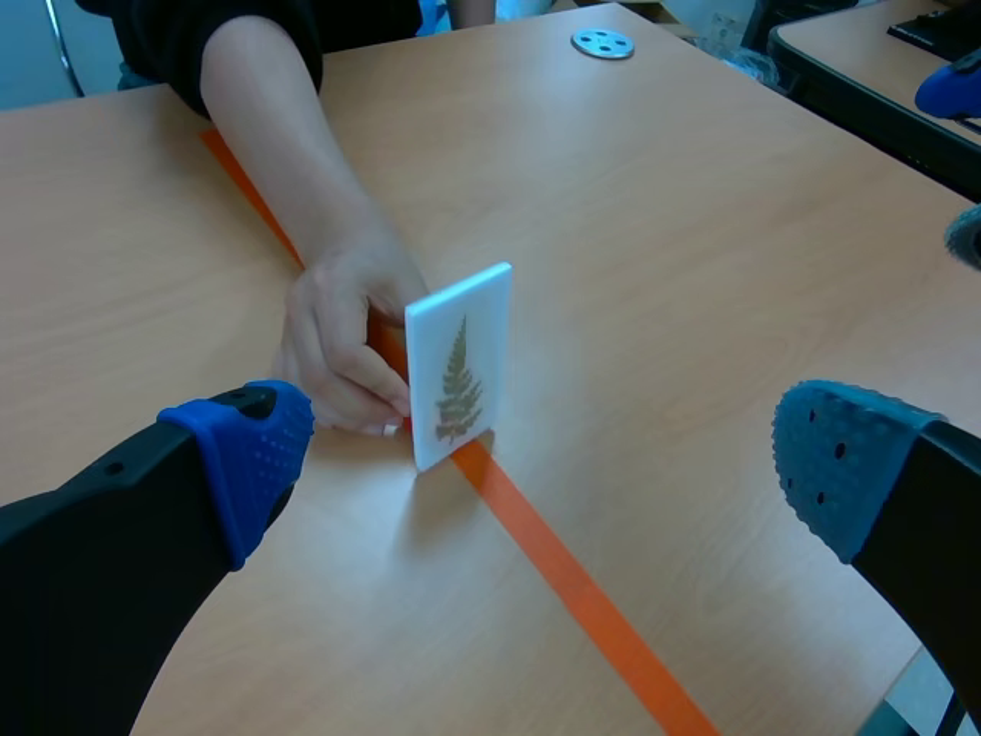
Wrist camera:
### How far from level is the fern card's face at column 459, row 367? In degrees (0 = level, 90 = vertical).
83°

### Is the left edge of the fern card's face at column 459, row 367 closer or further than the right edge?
closer

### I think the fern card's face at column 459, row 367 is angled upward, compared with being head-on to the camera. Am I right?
no

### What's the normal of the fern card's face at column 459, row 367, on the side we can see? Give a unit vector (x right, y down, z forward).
(0.64, 0.57, -0.52)

